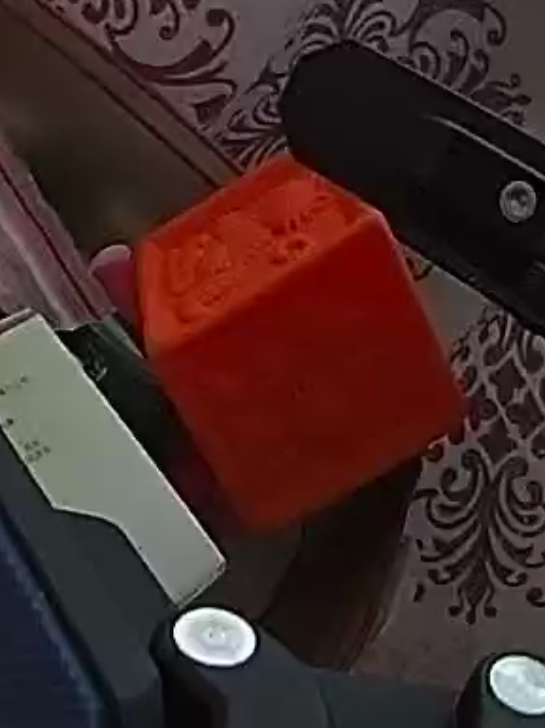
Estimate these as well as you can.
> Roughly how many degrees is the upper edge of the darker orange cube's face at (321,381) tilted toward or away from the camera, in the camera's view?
30 degrees toward
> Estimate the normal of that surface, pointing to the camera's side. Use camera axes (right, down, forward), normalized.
x=0.16, y=0.48, z=-0.86
